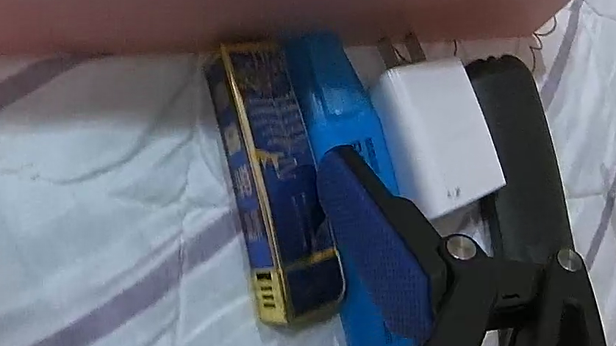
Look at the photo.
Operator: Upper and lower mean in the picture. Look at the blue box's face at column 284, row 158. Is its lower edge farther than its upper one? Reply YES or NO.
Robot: NO
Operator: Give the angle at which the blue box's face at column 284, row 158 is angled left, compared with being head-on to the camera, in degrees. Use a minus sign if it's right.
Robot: -20
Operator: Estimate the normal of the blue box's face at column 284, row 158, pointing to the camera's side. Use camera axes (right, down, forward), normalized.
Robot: [0.38, -0.24, -0.89]
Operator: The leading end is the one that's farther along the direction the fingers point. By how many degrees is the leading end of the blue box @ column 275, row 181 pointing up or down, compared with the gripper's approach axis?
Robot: Up by 44°.
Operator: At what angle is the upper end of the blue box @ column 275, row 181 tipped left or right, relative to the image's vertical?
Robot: Left by 13°.
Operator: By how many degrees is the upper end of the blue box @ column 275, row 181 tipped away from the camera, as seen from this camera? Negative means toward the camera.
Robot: 8
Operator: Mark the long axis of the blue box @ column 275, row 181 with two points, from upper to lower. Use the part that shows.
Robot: column 239, row 41 and column 303, row 320
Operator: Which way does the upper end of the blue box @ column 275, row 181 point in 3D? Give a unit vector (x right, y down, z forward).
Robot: [-0.27, -0.96, 0.12]
